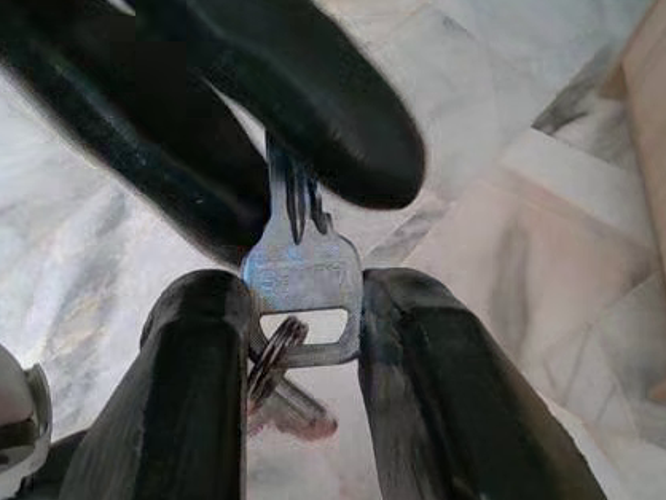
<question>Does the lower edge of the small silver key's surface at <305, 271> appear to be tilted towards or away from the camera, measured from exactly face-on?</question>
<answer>Towards.</answer>
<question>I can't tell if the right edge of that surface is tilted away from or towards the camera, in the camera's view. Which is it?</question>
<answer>Away.</answer>
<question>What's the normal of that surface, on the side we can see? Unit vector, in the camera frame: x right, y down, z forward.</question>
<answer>[0.18, -0.29, -0.94]</answer>
